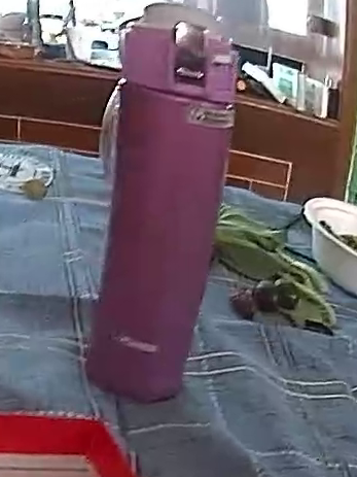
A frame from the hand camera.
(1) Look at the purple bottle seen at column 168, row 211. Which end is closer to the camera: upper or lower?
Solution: upper
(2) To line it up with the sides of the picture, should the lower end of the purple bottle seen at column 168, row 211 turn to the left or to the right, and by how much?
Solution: turn it 8 degrees right
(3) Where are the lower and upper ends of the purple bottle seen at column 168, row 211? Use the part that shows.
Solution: column 131, row 399 and column 182, row 21
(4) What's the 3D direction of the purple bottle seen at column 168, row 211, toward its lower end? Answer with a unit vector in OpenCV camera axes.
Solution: (-0.20, 0.92, 0.33)
